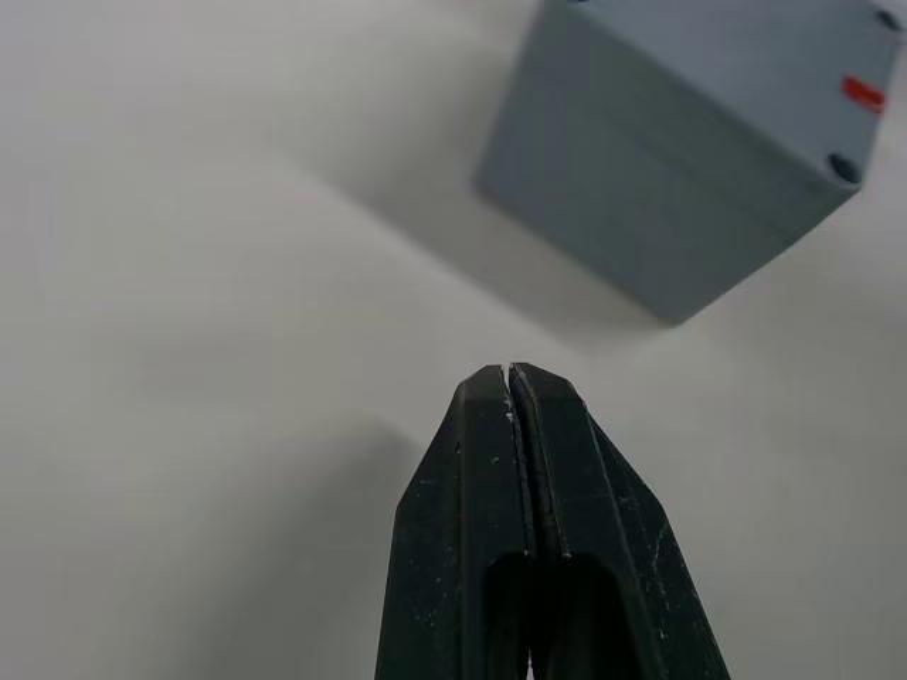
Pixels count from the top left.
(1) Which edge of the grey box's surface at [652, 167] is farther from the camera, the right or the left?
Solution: left
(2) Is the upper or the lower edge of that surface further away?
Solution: lower
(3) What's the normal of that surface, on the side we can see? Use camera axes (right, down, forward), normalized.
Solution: x=-0.47, y=0.71, z=-0.52
